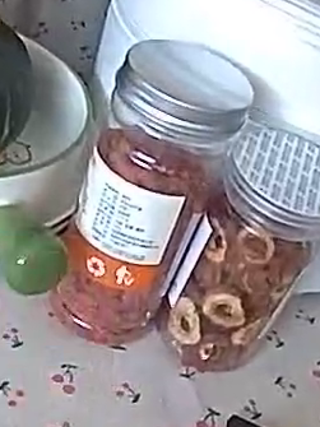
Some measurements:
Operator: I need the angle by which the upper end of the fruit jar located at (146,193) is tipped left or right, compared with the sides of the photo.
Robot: 21 deg right.
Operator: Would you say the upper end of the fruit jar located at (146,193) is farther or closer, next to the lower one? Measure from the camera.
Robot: Closer.
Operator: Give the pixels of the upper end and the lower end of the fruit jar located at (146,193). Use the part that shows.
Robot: (201,46) and (91,341)
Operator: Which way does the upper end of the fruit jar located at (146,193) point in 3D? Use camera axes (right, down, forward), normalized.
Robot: (0.31, -0.78, -0.54)
